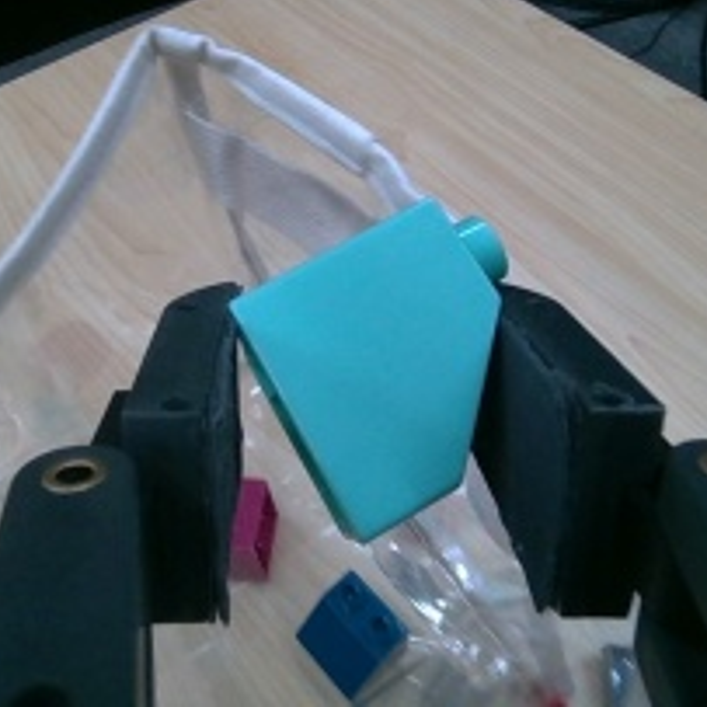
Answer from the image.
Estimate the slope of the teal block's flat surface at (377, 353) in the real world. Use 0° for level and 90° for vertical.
24 deg.
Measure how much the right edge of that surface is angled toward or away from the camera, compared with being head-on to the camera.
Away by 7 deg.
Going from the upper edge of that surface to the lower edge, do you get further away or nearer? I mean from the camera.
Nearer.
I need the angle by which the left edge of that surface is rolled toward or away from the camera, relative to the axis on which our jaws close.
0 deg.
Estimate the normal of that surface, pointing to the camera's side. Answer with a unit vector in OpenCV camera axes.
x=0.09, y=-0.18, z=-0.98
